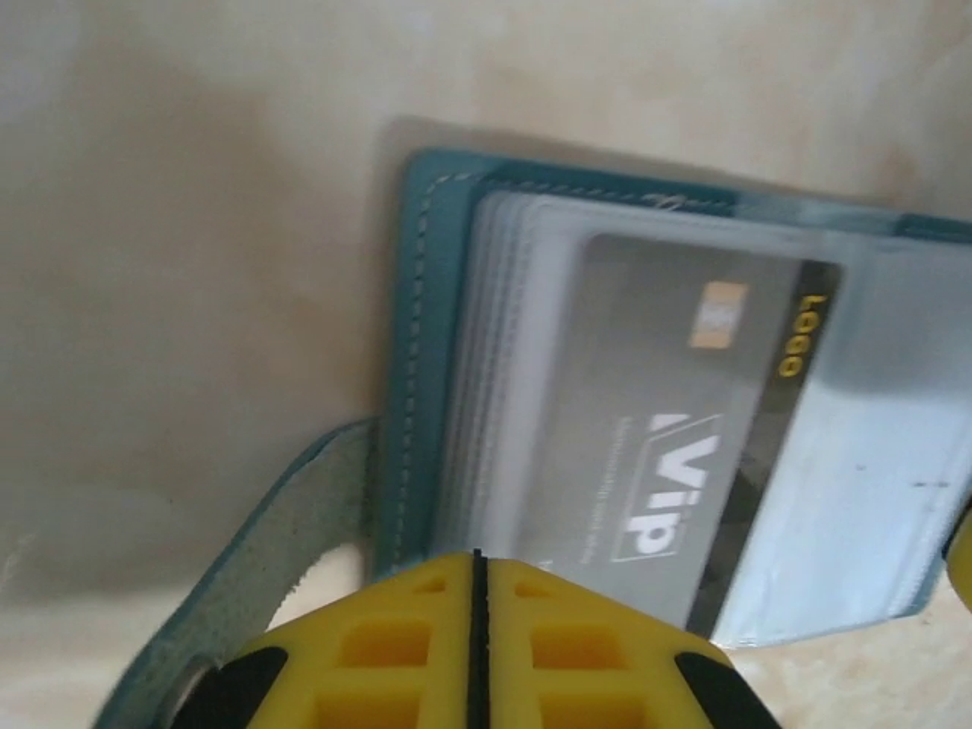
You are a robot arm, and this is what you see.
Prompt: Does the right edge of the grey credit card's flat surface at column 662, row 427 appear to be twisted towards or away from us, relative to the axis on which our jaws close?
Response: away

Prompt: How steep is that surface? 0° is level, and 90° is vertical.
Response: 2 deg

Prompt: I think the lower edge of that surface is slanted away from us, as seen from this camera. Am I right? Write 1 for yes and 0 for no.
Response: 1

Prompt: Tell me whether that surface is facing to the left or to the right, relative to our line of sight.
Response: right

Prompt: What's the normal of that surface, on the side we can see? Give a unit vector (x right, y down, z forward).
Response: (0.35, 0.36, -0.87)

